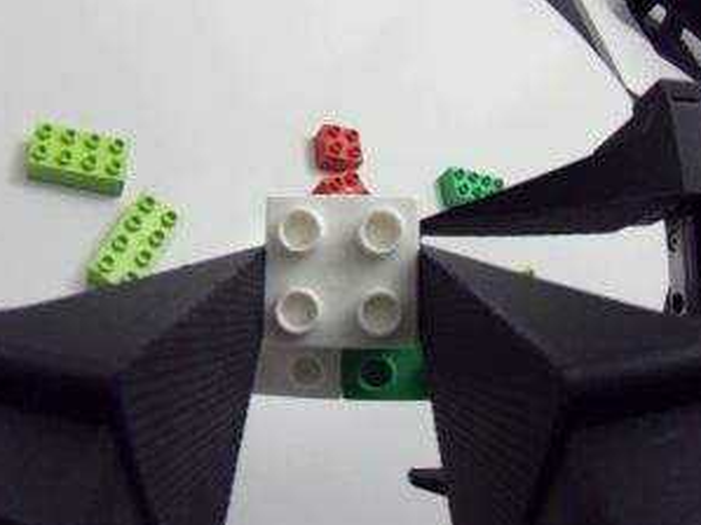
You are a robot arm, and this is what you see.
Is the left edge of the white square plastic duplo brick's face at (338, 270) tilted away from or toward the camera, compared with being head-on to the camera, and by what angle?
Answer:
toward by 2 deg
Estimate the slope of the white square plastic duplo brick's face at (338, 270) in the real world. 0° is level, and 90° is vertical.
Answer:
44 deg
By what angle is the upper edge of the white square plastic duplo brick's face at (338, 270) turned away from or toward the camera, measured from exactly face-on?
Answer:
toward by 11 deg
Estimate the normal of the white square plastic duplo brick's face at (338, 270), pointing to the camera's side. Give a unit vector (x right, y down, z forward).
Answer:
(0.05, 0.17, -0.98)
